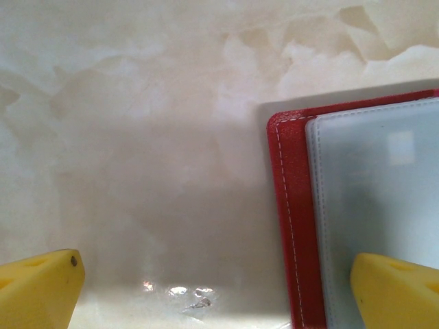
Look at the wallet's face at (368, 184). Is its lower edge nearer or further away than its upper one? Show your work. Normal (right, down, forward): (0.00, 0.10, -0.99)
Result: further away
